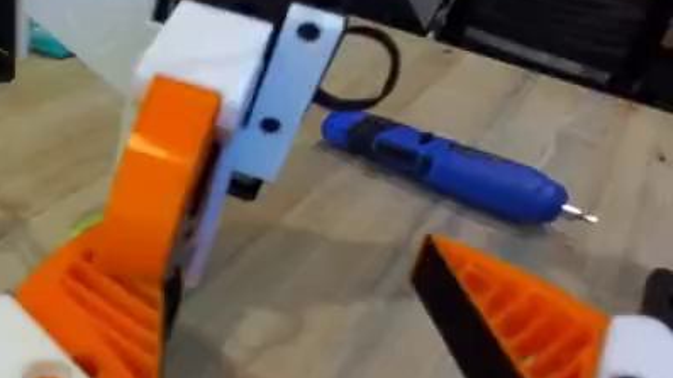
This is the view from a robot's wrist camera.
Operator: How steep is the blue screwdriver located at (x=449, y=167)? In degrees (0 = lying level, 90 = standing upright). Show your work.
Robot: Ends: right (x=595, y=224); left (x=325, y=119)
Axis, left to right (right, down, forward): [0.87, 0.42, -0.26]
Up: [0.27, -0.82, -0.50]
Result: 2°
